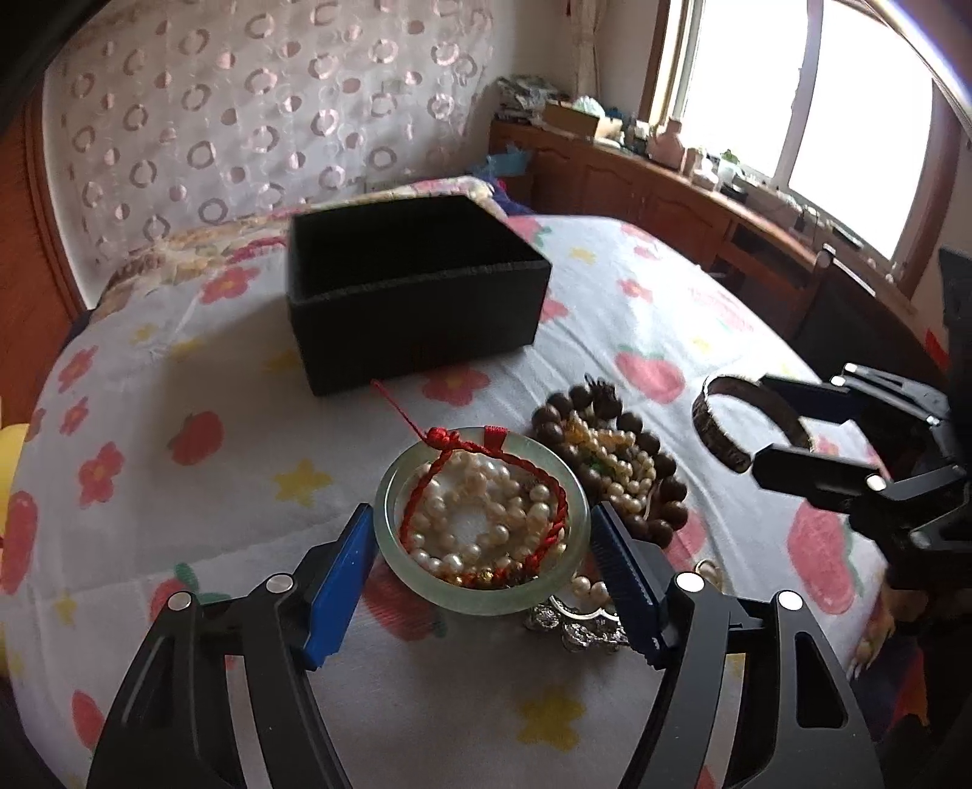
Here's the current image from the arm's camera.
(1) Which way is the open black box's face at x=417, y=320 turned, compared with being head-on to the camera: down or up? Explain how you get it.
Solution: Normal (right, down, forward): [0.35, 0.71, -0.61]
Result: Down.
